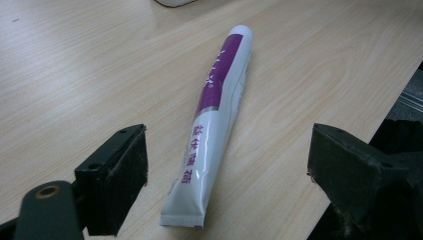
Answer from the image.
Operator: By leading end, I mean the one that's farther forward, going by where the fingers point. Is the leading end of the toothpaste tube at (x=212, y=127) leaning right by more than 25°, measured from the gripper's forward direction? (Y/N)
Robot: N
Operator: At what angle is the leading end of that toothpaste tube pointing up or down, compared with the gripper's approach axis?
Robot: 33° up.
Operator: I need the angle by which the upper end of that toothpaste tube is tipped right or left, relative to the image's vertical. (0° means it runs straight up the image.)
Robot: 18° right.
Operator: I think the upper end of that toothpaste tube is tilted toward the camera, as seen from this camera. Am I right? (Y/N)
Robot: N
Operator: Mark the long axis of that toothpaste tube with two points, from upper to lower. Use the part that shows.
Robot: (x=244, y=25) and (x=178, y=231)
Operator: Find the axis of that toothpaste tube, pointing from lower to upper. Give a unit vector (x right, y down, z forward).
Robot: [0.25, -0.76, 0.60]
